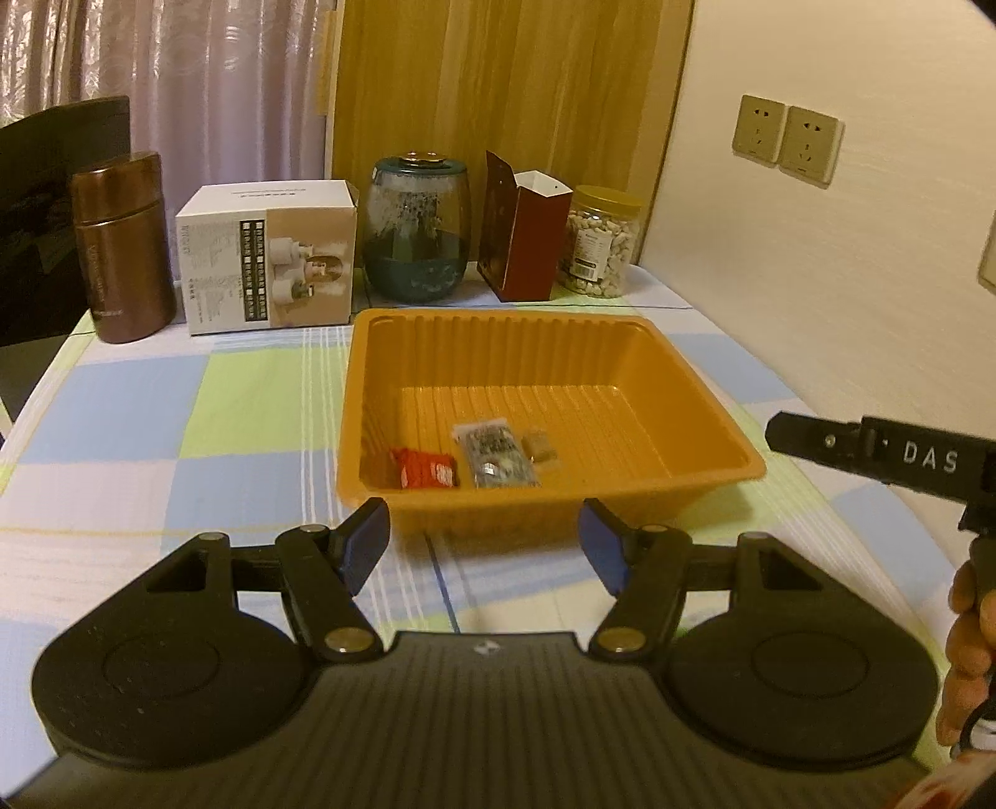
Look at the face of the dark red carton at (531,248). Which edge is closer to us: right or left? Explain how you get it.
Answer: Normal (right, down, forward): x=0.26, y=0.63, z=-0.73
Result: the left edge
